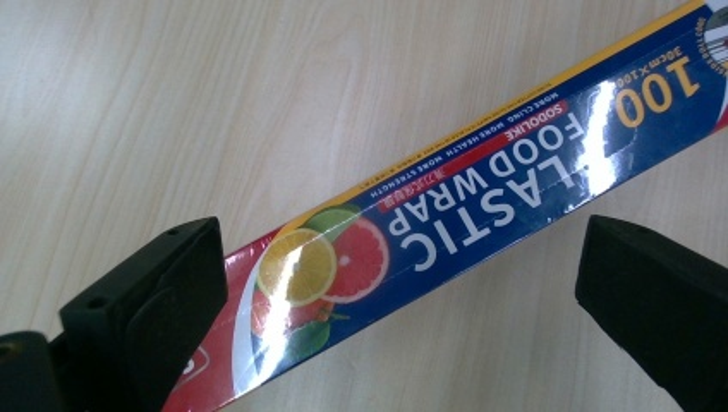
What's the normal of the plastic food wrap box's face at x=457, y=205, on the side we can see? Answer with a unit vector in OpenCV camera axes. (-0.04, -0.15, -0.99)
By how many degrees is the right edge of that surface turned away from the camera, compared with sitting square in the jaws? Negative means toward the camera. -2
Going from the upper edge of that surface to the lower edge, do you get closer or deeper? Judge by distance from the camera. Closer
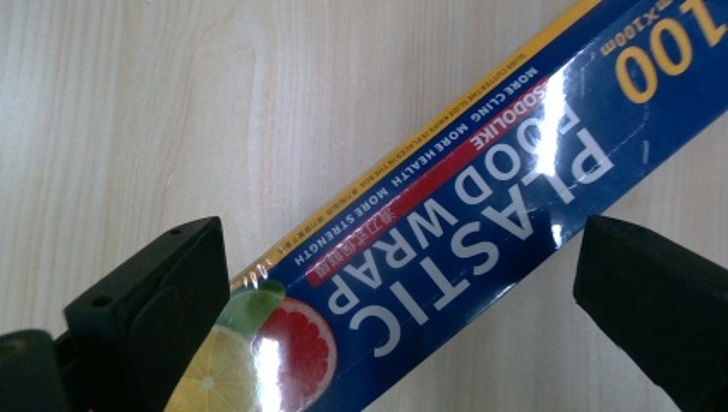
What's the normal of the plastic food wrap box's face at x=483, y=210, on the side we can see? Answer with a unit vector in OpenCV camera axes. (0.03, -0.01, -1.00)
